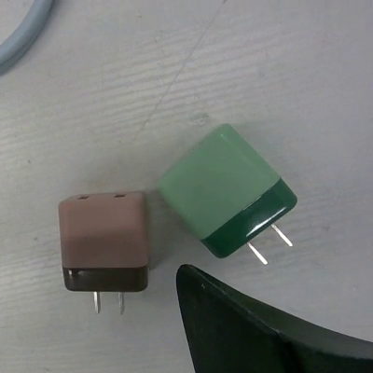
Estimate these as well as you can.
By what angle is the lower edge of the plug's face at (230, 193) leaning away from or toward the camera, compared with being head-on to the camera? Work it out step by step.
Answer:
Normal (right, down, forward): (-0.07, 0.02, -1.00)
Result: away from the camera by 2 deg
